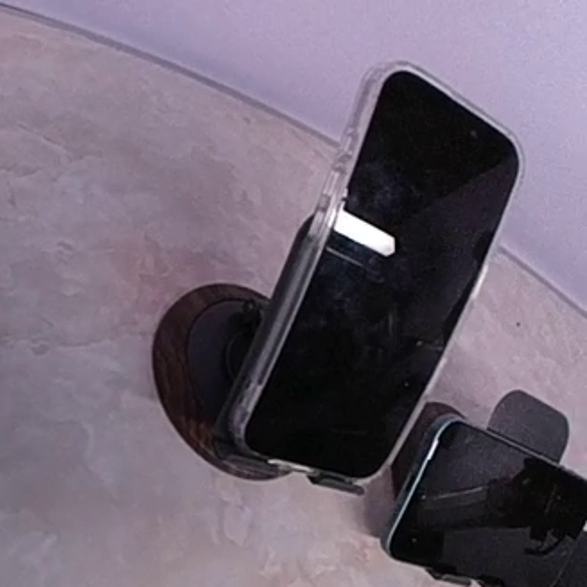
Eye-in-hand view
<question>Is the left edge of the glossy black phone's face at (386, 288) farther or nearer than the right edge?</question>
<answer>nearer</answer>
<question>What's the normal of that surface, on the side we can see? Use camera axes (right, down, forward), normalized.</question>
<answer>(0.39, 0.30, -0.87)</answer>
